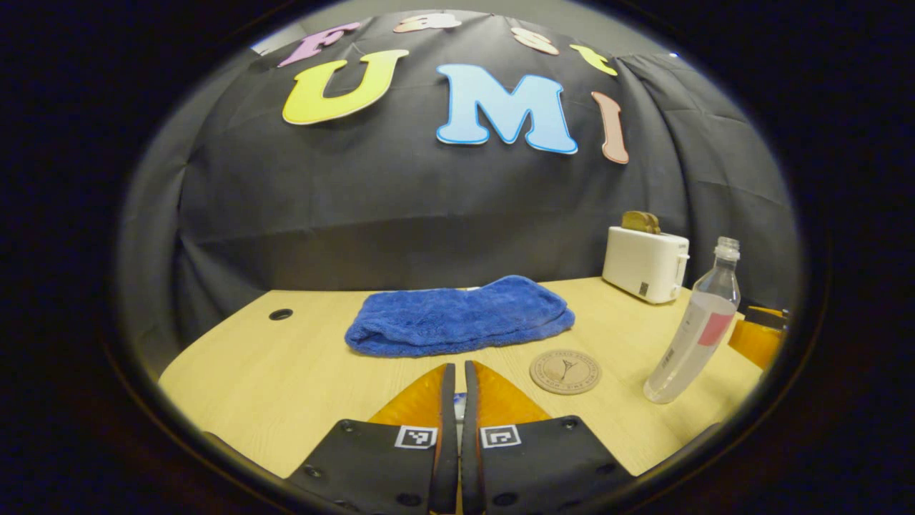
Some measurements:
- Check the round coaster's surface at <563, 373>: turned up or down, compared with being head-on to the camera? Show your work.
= Normal (right, down, forward): [-0.03, -0.98, -0.21]
Result: Up
